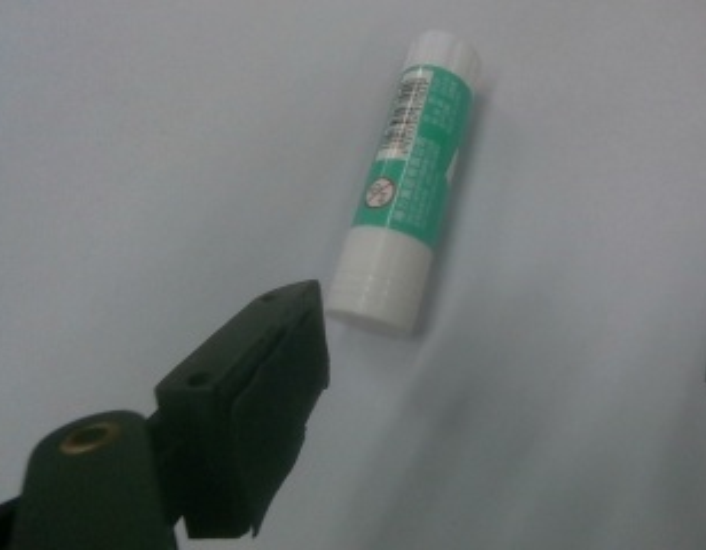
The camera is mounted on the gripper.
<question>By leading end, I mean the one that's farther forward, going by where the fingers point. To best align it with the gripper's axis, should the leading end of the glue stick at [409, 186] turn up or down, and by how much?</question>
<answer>Turn it 58° down.</answer>
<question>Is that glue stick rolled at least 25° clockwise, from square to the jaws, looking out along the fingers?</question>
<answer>No.</answer>
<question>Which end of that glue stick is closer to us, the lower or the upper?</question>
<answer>The lower end.</answer>
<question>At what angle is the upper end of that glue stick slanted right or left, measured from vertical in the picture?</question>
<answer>15° right.</answer>
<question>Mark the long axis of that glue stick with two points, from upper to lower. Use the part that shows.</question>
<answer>[451, 35] and [370, 327]</answer>
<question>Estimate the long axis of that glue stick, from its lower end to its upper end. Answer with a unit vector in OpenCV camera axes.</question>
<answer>(0.27, -0.94, 0.19)</answer>
